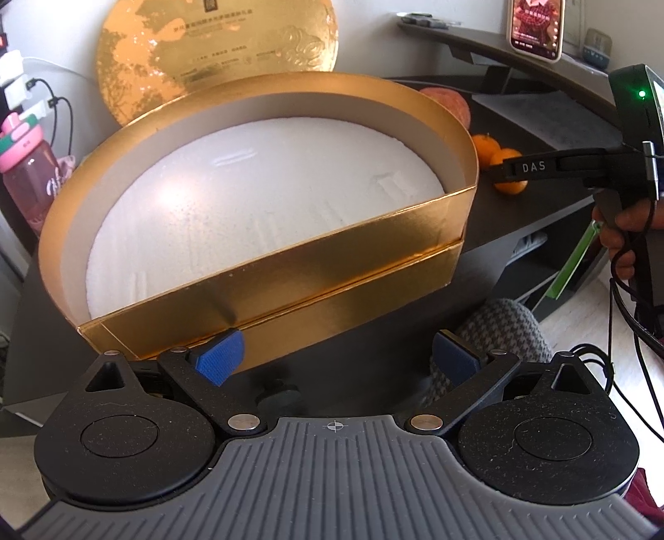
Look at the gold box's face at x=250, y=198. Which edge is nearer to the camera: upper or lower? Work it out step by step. Normal (right, down, forward): x=-0.04, y=-0.62, z=-0.79
Result: Lower.
